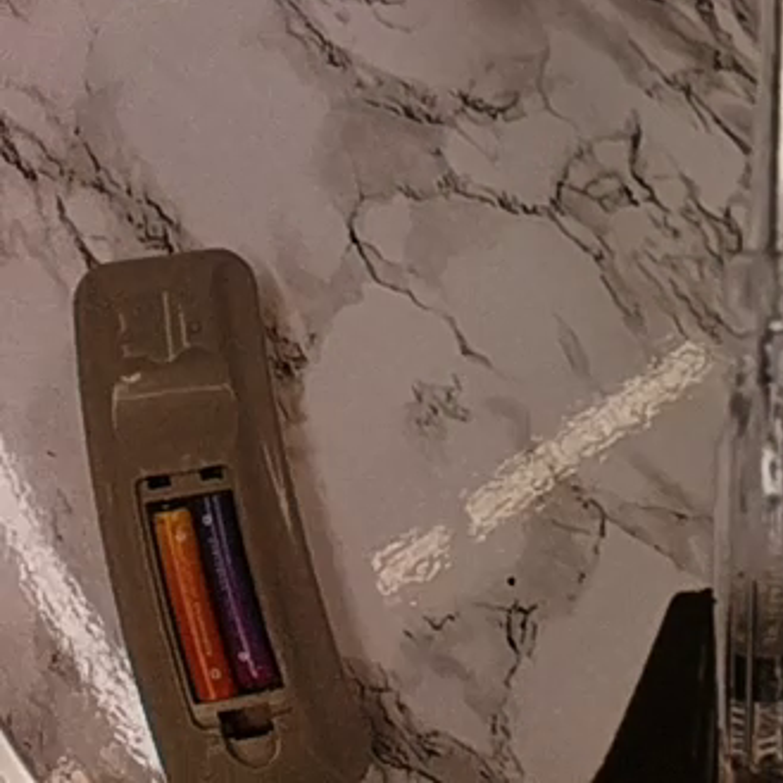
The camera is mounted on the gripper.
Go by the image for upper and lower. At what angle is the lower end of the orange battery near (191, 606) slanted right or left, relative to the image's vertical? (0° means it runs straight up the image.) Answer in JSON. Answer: {"direction": "right", "degrees": 13}
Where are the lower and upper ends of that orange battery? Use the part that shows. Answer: (217, 700) and (171, 510)
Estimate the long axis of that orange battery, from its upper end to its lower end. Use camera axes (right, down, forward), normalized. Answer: [0.19, 0.96, -0.21]
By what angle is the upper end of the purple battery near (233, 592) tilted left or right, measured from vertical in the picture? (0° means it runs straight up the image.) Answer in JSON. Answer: {"direction": "left", "degrees": 15}
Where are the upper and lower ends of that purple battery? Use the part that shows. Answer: (209, 494) and (262, 690)
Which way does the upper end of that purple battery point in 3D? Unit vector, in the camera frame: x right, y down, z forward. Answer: [-0.22, -0.95, 0.20]
